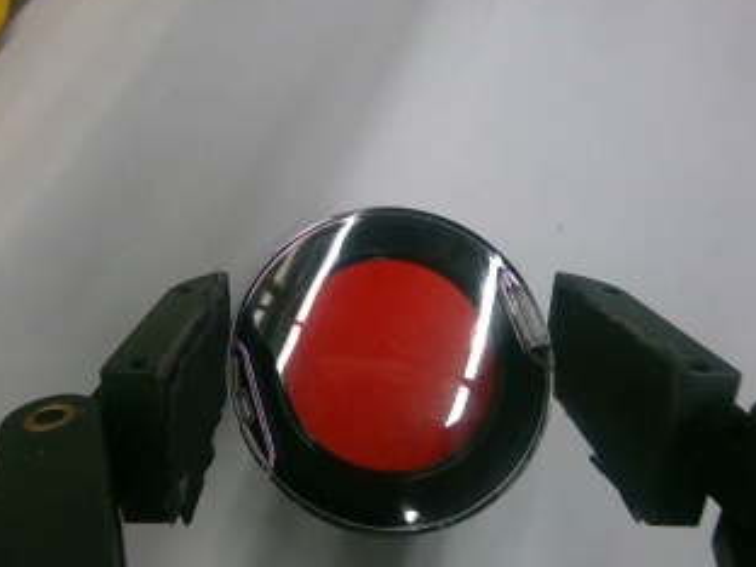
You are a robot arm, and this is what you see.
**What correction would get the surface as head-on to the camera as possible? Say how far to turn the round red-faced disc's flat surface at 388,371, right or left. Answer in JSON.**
{"turn": "left", "degrees": 5}

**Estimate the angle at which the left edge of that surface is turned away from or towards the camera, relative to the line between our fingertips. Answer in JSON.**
{"direction": "towards", "degrees": 1}

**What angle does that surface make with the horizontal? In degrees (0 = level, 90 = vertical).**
6 deg.

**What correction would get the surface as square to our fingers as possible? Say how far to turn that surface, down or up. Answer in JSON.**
{"turn": "down", "degrees": 35}

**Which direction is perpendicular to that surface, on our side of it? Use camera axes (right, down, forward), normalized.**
x=0.07, y=-0.28, z=-0.96

